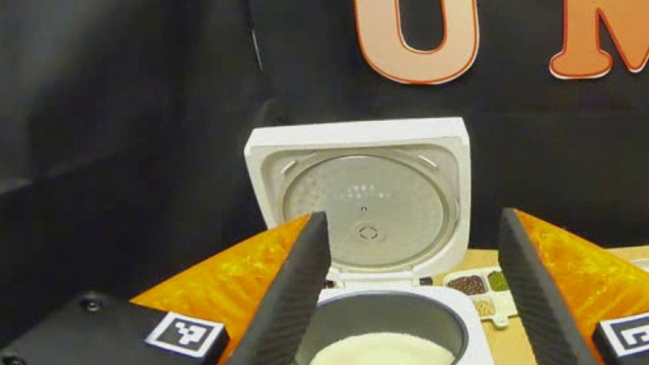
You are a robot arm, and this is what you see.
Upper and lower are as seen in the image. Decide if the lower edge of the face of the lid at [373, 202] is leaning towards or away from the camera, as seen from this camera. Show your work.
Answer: Normal (right, down, forward): x=-0.20, y=0.59, z=-0.78
Result: Away
